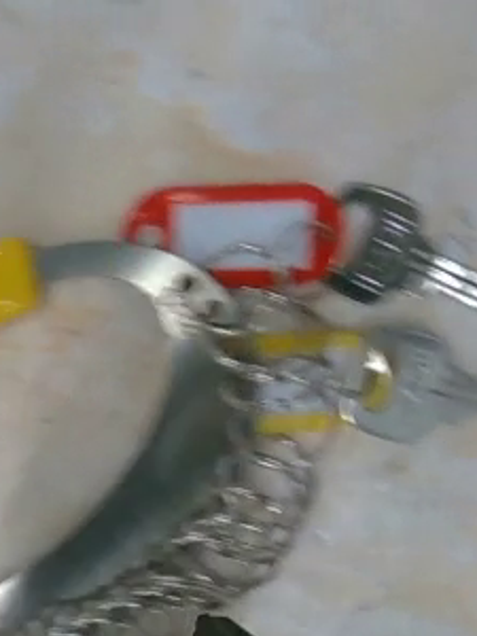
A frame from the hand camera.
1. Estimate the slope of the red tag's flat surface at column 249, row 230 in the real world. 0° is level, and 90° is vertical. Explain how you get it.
Normal (right, down, forward): [0.09, -0.04, -1.00]
Up: [0.10, -0.05, -0.99]
Result: 1 deg
